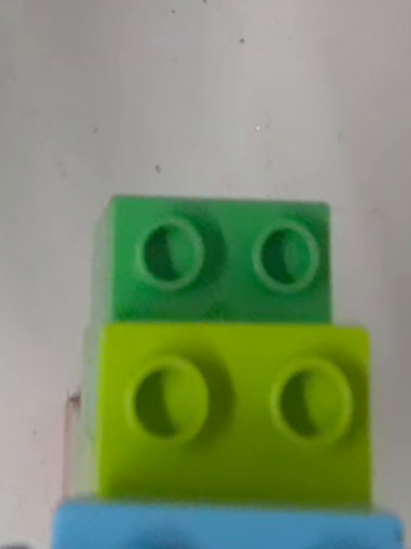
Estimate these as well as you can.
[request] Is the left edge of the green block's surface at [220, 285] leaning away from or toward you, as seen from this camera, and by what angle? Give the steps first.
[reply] Normal (right, down, forward): (0.09, 0.05, -0.99)
Result: 6 degrees toward.
